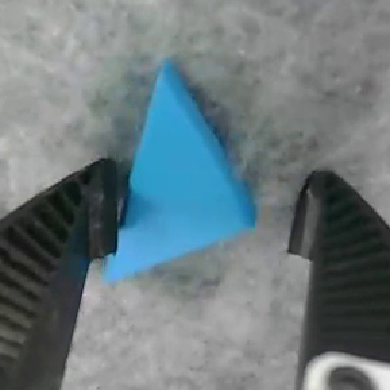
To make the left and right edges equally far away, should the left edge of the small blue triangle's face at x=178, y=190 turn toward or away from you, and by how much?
turn it 8° toward me

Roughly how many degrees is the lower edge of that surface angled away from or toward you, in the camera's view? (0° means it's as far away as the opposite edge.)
31° away from me

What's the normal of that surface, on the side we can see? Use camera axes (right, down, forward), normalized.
[-0.09, 0.52, -0.85]

